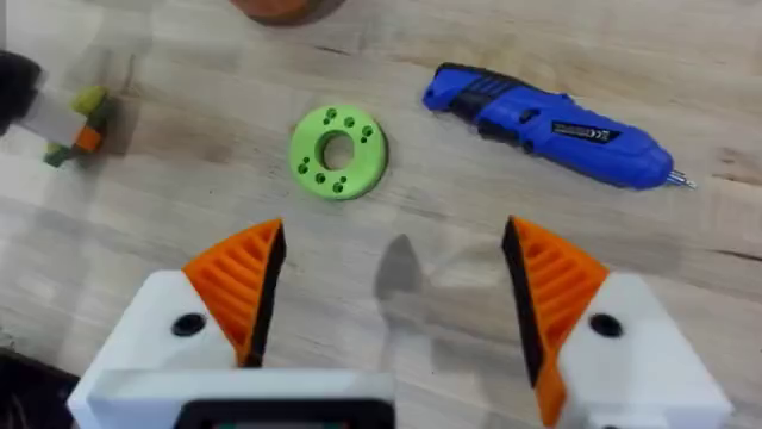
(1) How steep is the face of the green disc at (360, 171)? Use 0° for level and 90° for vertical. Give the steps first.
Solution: Normal (right, down, forward): [-0.19, -0.08, -0.98]
Up: [-0.18, -0.09, -0.98]
Result: 1 degree.
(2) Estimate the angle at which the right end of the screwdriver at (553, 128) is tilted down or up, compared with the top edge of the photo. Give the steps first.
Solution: Ends: right (695, 188); left (431, 77)
Result: 23 degrees down.
